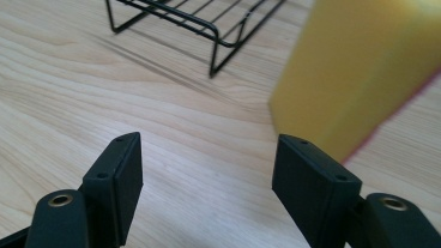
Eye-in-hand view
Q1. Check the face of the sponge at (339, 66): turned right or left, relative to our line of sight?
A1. left

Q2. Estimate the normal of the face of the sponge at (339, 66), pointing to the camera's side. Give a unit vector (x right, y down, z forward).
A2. x=-0.96, y=0.07, z=-0.26

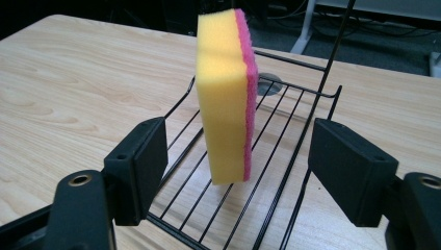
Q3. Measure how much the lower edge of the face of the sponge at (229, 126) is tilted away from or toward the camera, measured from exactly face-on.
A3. away from the camera by 49 degrees

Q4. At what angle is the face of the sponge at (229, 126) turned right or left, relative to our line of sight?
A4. right by 6 degrees

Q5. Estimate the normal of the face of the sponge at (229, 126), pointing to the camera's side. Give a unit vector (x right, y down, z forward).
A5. x=0.04, y=0.75, z=-0.66

